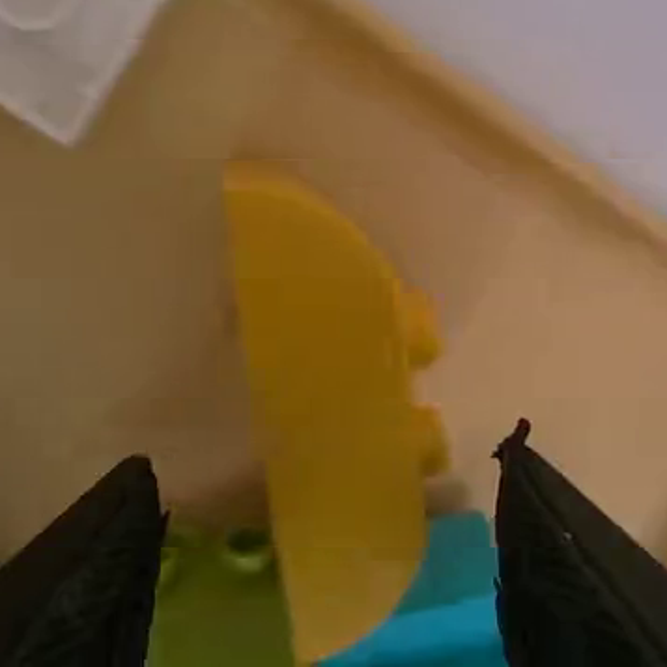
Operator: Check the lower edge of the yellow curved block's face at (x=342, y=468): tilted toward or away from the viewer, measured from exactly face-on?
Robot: Away from the viewer
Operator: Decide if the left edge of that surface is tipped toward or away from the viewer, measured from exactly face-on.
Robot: Toward the viewer
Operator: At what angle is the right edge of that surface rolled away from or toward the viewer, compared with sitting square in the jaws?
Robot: 7 degrees away from the viewer
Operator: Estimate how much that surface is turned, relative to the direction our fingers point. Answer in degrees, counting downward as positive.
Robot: -18
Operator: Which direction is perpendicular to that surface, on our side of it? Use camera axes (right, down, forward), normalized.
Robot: [0.13, 0.29, -0.95]
